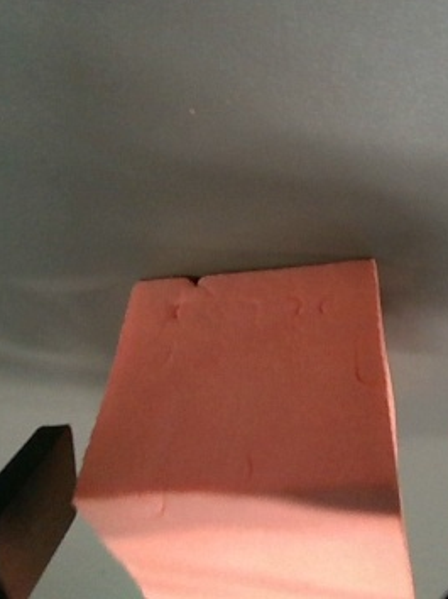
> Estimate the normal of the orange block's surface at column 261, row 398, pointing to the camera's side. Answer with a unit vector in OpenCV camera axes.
(-0.22, -0.68, -0.70)
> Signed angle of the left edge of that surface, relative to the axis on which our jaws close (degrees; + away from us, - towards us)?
7
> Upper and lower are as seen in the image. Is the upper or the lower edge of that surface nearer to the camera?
The lower edge.
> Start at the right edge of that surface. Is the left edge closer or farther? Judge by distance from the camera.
Farther.
